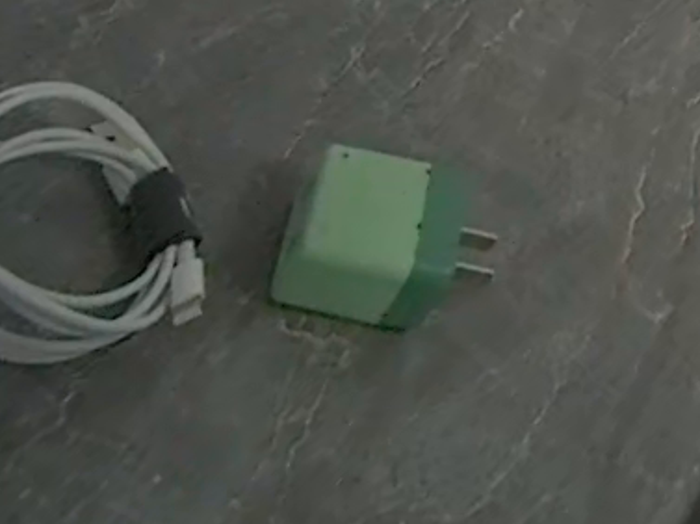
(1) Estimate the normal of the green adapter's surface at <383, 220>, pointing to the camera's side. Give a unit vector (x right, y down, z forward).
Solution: x=0.31, y=-0.54, z=-0.79
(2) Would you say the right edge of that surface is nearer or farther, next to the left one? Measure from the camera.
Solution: farther
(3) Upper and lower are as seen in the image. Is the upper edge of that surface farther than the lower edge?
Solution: yes
